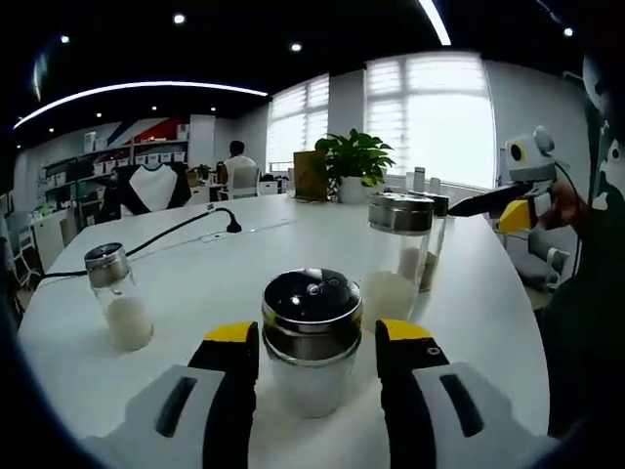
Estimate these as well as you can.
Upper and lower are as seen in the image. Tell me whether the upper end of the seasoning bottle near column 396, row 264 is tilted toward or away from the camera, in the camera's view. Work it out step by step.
Ends: upper column 401, row 193; lower column 384, row 334
Axis, lower to upper (right, down, forward): (-0.02, -0.96, -0.26)
Result: Toward.
